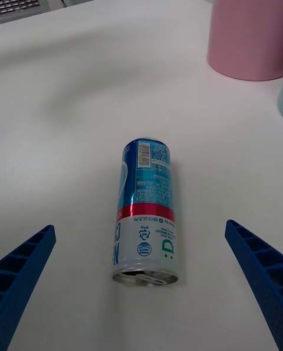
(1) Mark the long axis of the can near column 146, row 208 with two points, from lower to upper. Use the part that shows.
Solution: column 145, row 285 and column 147, row 137
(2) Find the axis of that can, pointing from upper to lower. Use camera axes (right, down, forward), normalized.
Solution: x=-0.03, y=0.82, z=-0.57
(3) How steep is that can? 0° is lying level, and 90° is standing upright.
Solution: 1 degree
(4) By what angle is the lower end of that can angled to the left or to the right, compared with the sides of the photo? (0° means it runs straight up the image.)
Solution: 1 degree left
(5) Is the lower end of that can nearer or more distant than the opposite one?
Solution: nearer
